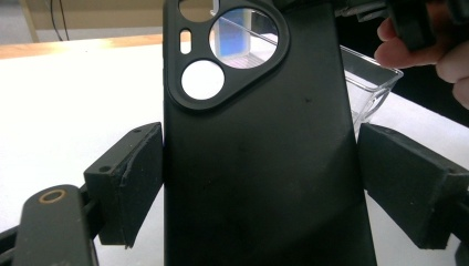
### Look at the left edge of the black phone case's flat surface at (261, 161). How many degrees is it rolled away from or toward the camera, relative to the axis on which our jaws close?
Away by 3°

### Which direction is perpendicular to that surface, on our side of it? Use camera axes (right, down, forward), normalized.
[-0.06, -0.20, -0.98]

